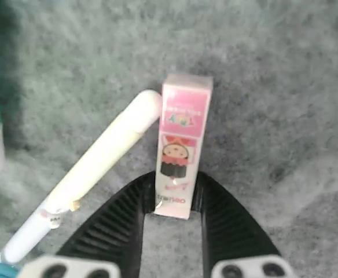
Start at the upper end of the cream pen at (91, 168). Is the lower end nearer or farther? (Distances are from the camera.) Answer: Farther
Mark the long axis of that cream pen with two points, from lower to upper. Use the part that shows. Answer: (4, 260) and (160, 95)
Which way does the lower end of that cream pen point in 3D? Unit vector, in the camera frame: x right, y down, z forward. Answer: x=-0.66, y=0.63, z=0.42
